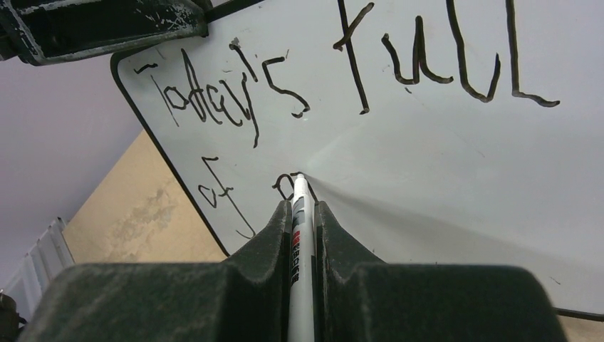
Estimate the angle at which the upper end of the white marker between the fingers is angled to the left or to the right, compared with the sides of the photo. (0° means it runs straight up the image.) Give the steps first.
Ends: upper (302, 174); lower (301, 341)
Result: To the right by 1 degree.
